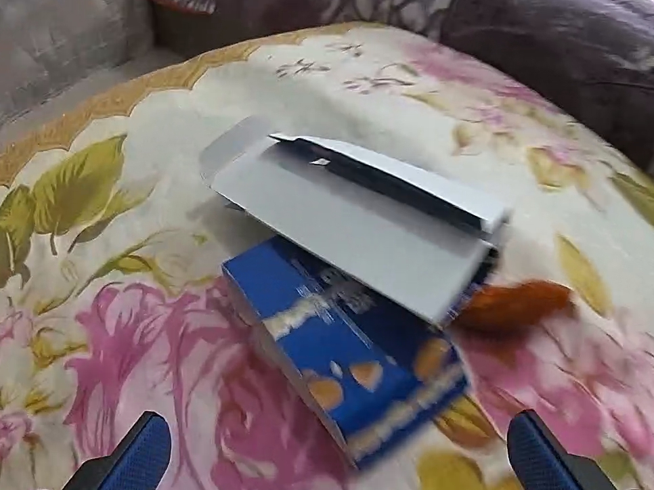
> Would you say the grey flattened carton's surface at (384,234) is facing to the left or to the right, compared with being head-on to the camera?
left
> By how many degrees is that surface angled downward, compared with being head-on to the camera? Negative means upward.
-40
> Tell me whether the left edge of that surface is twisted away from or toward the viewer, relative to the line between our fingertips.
away
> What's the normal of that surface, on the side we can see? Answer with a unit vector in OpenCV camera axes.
x=-0.33, y=-0.60, z=-0.73
